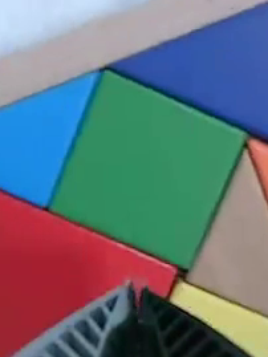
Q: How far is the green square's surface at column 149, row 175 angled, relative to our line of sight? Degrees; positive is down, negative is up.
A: 4
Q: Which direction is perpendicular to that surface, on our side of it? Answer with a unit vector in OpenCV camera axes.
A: [-0.04, 0.08, -1.00]
